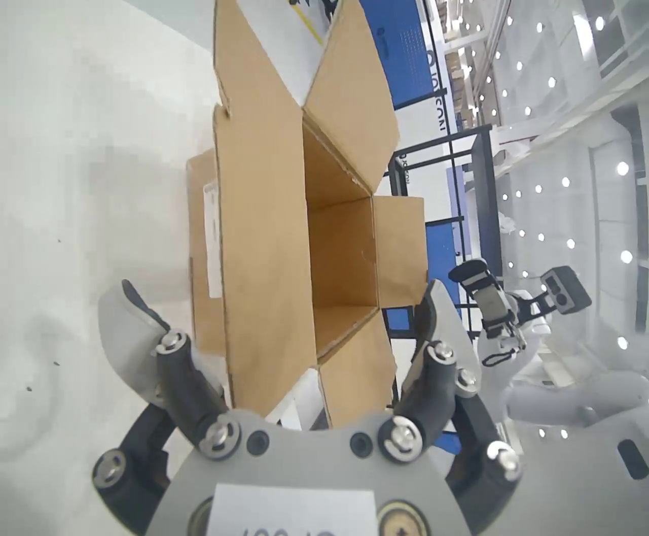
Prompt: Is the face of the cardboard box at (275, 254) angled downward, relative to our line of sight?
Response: no

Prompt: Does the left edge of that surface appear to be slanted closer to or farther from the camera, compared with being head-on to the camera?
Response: closer to the camera

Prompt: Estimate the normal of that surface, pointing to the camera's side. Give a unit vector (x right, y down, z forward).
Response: [0.93, -0.08, -0.37]

